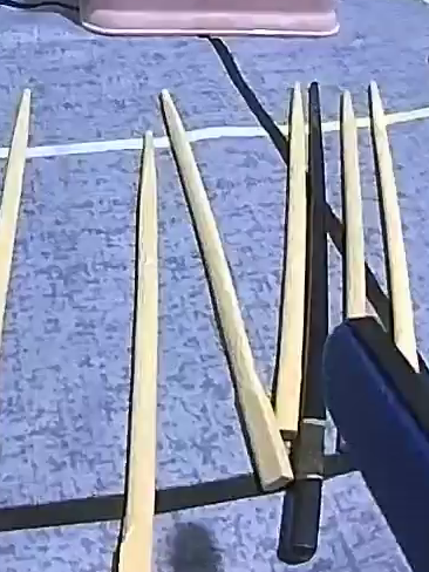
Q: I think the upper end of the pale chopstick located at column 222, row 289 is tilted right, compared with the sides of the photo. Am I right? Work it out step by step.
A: Ends: upper column 164, row 90; lower column 273, row 488
Result: no
